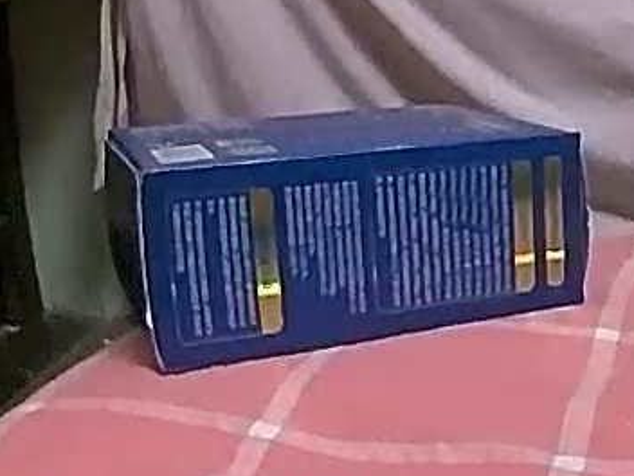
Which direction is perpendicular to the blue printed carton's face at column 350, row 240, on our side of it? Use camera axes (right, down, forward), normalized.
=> [0.25, 0.16, -0.95]
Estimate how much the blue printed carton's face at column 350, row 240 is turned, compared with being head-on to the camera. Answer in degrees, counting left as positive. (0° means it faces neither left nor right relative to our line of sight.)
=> -17
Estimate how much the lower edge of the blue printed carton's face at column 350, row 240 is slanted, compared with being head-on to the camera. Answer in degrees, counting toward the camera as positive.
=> -10
